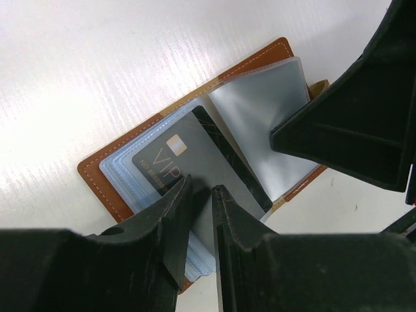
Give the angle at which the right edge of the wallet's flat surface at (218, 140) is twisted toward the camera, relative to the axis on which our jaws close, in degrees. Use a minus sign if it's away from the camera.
-19
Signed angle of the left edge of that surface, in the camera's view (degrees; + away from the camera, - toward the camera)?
-21
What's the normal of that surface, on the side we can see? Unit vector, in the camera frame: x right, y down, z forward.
x=0.31, y=0.03, z=-0.95
